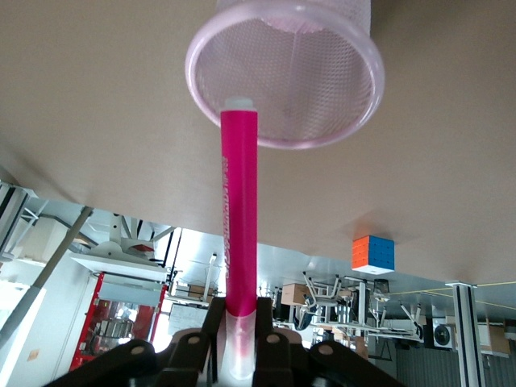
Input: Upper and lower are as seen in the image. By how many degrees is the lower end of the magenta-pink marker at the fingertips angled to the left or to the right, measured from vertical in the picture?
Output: to the right by 1°
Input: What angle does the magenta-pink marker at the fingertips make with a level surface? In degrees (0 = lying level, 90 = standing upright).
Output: 52°
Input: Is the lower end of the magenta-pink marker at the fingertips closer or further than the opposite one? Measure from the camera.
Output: further
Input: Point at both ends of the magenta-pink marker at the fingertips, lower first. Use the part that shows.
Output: (242, 378) and (238, 97)
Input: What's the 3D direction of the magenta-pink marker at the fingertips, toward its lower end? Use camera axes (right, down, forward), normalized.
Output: x=0.00, y=0.97, z=0.25
